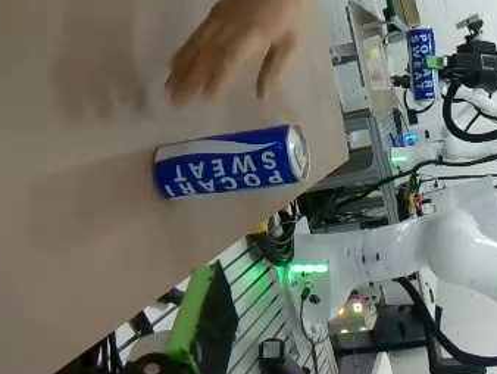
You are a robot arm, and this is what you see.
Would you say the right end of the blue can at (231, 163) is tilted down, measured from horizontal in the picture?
no
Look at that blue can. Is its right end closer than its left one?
yes
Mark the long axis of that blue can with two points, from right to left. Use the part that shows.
(307, 151) and (154, 175)
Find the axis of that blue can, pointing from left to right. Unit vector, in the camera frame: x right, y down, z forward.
x=0.90, y=-0.13, z=-0.41
